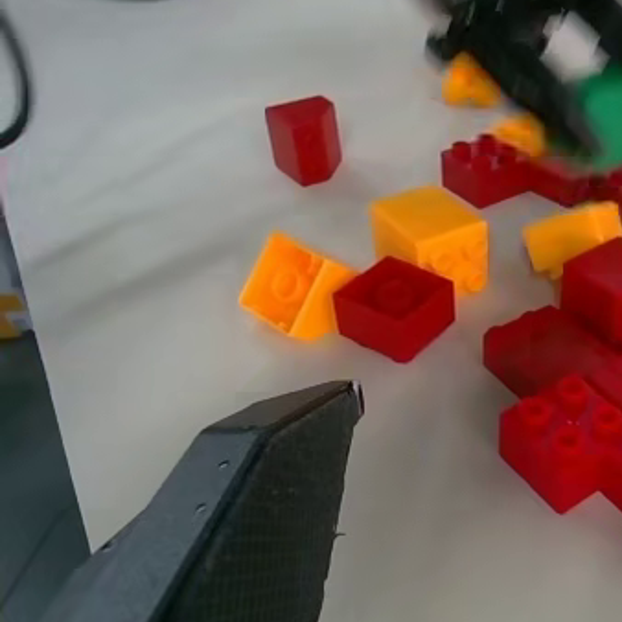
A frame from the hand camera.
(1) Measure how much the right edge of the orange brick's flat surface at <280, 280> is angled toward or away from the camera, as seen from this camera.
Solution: 26 deg toward the camera
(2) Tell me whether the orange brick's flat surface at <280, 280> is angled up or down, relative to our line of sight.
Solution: up
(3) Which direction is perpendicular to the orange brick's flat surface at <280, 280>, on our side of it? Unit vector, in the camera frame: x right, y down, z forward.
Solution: (-0.40, -0.16, -0.90)
